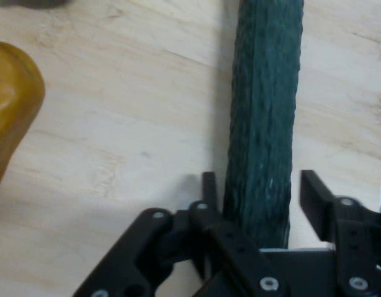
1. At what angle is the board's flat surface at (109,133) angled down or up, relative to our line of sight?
up by 18 deg
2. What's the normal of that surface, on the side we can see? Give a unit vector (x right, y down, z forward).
x=0.21, y=-0.28, z=-0.94
